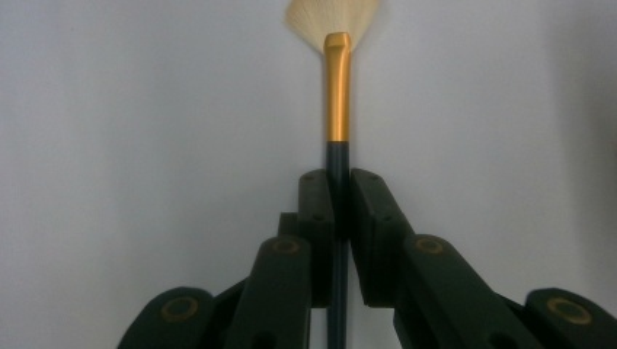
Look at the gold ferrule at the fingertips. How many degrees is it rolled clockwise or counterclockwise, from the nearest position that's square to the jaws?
0 deg
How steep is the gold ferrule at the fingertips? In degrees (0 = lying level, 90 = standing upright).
1 deg
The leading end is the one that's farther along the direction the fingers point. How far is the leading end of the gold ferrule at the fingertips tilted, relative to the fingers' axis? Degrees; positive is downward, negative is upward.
-75
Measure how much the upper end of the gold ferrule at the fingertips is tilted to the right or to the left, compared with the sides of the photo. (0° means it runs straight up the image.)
0 deg
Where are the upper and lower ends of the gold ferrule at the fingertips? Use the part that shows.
(338,33) and (337,140)
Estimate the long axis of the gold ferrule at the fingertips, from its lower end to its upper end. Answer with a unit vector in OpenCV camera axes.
(0.00, -1.00, -0.05)
